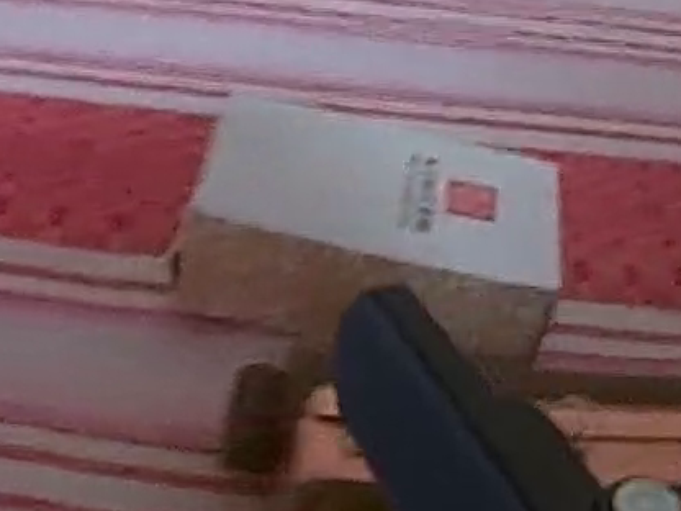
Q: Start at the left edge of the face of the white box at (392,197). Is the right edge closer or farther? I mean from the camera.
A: Farther.
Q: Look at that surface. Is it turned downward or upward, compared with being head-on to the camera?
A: Upward.
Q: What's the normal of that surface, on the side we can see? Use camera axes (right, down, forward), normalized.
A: x=0.19, y=-0.67, z=-0.72
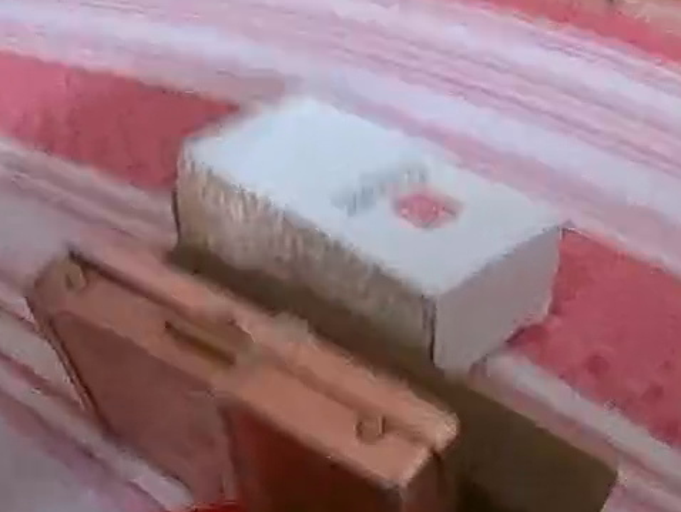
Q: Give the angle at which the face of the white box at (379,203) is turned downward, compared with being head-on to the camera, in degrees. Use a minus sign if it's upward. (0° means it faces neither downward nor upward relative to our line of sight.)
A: -56
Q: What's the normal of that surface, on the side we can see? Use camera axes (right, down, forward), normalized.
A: x=-0.02, y=-0.80, z=-0.61
